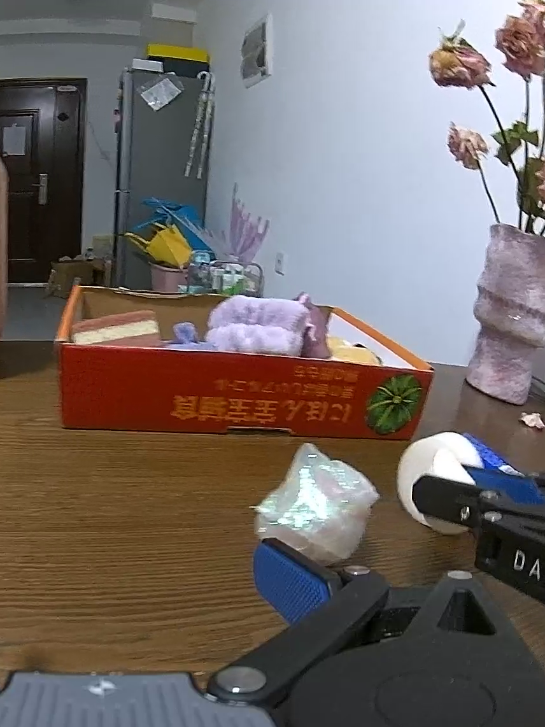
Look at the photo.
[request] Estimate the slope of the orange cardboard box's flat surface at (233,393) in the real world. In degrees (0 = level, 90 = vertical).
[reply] 87 degrees
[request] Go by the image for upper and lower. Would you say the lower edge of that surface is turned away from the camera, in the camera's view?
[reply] Yes
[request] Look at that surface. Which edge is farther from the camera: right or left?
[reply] The right edge
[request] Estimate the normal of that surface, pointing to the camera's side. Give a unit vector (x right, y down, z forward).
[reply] x=0.30, y=0.40, z=-0.87
